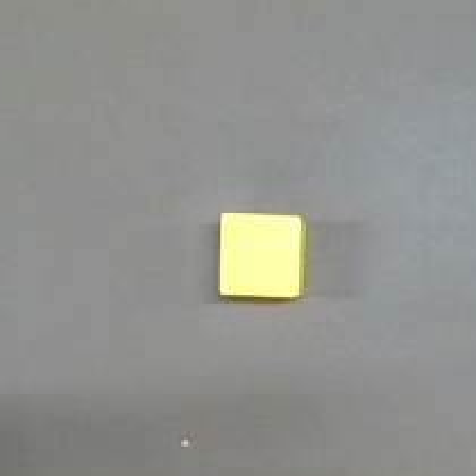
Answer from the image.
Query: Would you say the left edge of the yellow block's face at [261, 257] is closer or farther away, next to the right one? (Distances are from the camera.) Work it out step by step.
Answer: Normal (right, down, forward): [-0.24, 0.03, -0.97]
Result: farther away
